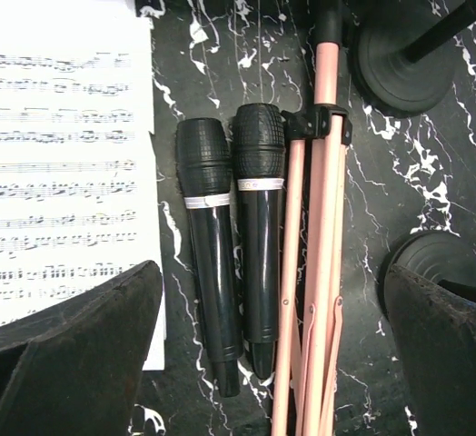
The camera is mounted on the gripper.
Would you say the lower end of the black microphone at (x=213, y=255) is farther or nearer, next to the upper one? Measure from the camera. Farther.
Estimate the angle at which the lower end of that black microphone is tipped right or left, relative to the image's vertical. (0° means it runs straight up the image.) Right by 6 degrees.
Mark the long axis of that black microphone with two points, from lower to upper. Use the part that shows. (x=229, y=397) and (x=198, y=118)
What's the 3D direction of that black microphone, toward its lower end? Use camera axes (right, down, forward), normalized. [0.10, 0.99, 0.11]
